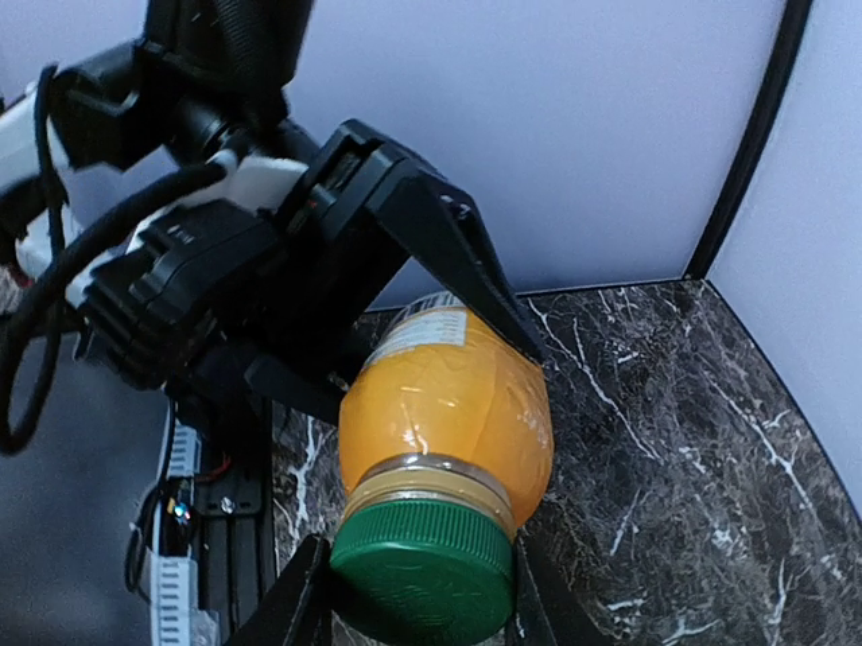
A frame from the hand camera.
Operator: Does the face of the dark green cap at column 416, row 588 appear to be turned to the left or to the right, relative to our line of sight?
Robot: Left.
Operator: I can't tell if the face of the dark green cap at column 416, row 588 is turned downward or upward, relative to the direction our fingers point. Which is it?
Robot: Up.
